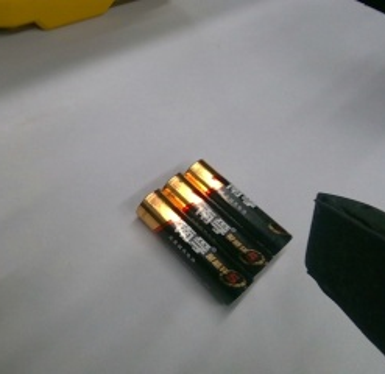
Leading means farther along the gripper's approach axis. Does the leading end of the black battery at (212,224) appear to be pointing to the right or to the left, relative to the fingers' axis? Left.
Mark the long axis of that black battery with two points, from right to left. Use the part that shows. (263,268) and (167,184)
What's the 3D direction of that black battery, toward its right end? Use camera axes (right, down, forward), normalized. (0.74, 0.65, -0.16)
